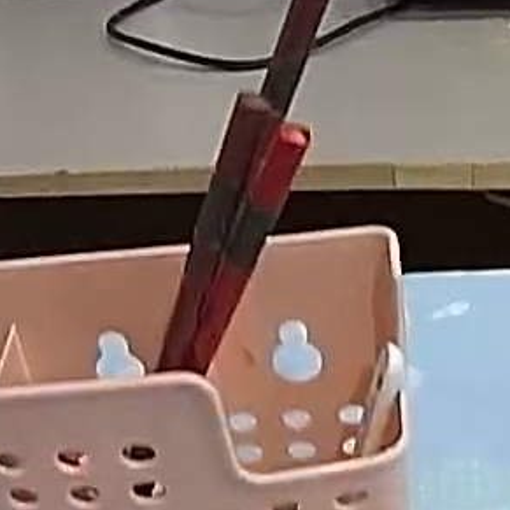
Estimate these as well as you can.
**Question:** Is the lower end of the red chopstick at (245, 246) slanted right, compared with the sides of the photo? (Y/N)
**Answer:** N

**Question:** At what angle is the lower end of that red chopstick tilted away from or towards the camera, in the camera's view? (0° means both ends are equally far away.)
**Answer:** 39 degrees away

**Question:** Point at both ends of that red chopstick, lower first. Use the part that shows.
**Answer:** (195, 370) and (296, 122)

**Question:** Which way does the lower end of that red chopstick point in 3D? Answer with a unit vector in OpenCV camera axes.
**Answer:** [-0.30, 0.72, 0.62]

